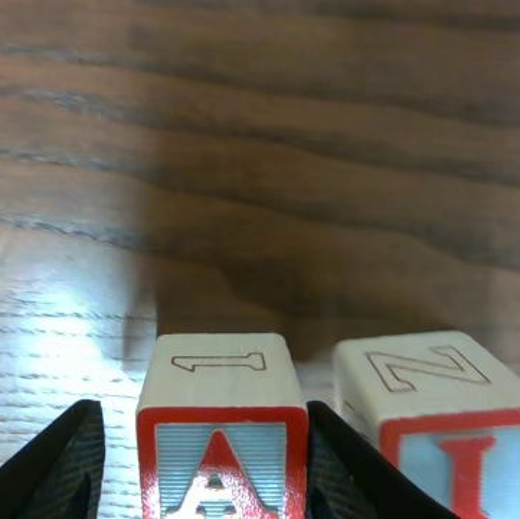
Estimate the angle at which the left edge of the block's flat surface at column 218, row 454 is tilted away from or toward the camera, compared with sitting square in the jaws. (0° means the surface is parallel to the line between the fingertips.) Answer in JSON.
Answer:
{"direction": "away", "degrees": 2}
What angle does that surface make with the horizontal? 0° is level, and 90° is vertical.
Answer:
7°
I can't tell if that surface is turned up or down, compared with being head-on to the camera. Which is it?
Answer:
down
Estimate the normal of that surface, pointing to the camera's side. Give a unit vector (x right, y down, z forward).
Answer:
[0.09, 0.13, -0.99]
